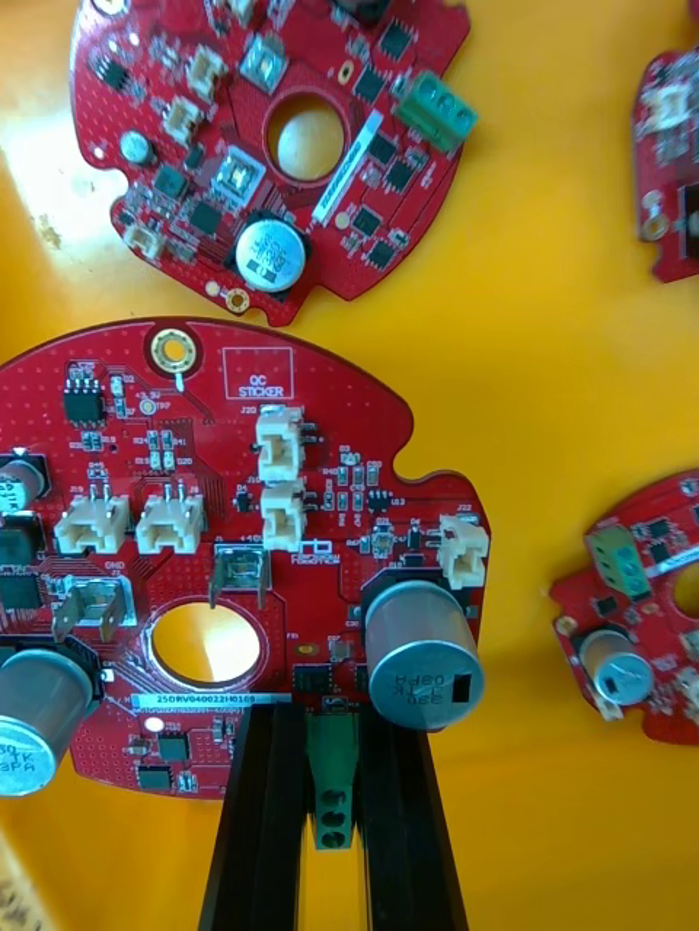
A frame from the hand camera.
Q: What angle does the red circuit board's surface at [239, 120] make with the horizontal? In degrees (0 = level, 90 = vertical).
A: 8°
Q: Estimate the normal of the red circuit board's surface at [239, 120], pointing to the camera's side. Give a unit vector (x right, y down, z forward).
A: (0.13, 0.40, -0.91)
